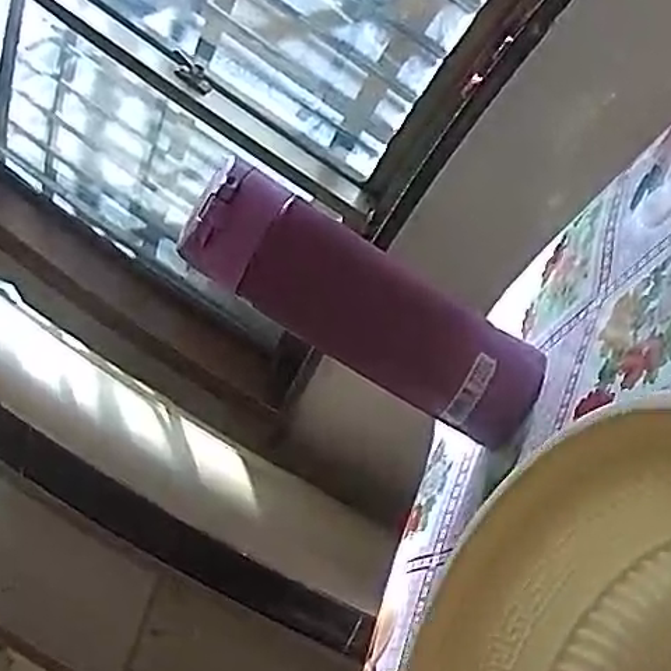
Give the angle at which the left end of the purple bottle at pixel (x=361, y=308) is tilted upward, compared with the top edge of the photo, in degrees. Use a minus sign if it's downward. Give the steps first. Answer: Ends: left (x=201, y=200); right (x=528, y=412)
Result: 33
